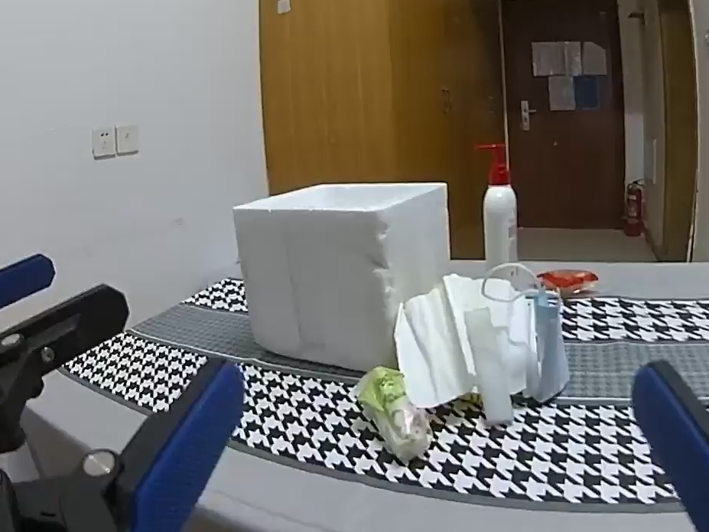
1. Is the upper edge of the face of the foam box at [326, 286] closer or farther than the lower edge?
closer
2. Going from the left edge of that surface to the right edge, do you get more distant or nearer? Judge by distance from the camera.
nearer
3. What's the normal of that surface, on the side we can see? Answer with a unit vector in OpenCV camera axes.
x=-0.49, y=0.29, z=-0.82
